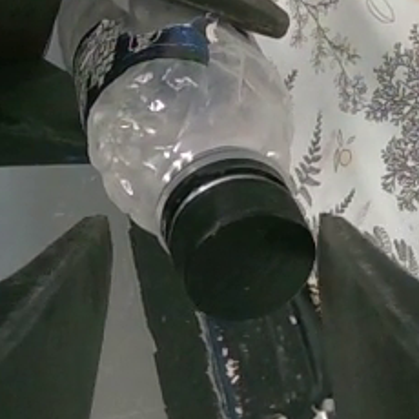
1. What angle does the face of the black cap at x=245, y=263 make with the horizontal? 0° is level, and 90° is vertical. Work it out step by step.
Normal (right, down, forward): [0.18, 0.52, -0.84]
Up: [-0.80, -0.05, -0.60]
Result: 70°.
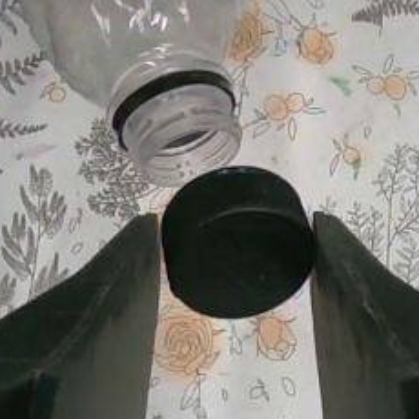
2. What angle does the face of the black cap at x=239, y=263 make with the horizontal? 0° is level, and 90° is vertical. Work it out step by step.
Normal (right, down, forward): [0.06, 0.59, -0.81]
Up: [0.07, -0.21, -0.98]
Result: 48°.
